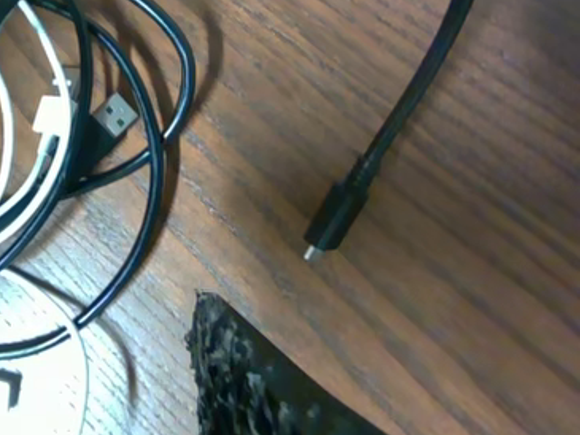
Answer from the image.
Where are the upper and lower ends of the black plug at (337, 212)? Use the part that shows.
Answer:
(368, 163) and (307, 260)
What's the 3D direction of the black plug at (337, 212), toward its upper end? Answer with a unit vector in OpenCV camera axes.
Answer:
(0.51, -0.85, 0.14)
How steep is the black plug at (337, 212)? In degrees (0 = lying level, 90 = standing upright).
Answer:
3°.
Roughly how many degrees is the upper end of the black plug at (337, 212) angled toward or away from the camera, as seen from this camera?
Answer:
Away by 11°.
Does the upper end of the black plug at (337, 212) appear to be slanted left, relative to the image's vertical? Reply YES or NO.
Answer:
NO
